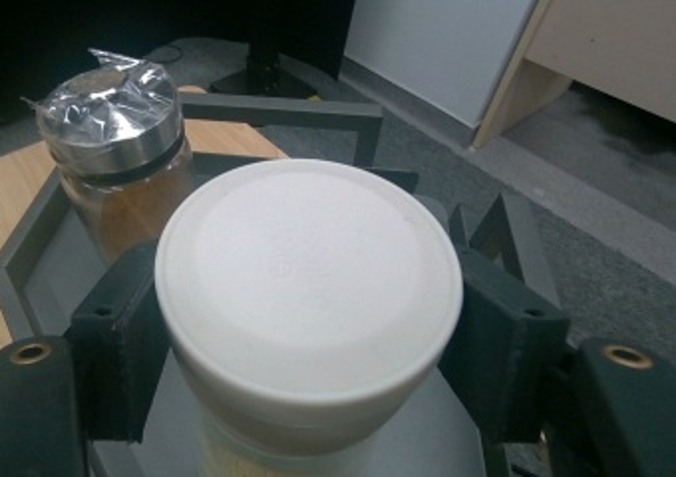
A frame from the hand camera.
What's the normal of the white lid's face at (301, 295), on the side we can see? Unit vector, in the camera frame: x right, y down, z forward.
[0.15, -0.63, -0.76]

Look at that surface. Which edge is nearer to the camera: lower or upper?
The lower edge

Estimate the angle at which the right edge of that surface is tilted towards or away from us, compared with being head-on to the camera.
6° away from us

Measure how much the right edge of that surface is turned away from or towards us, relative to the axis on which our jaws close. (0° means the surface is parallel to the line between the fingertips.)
0°

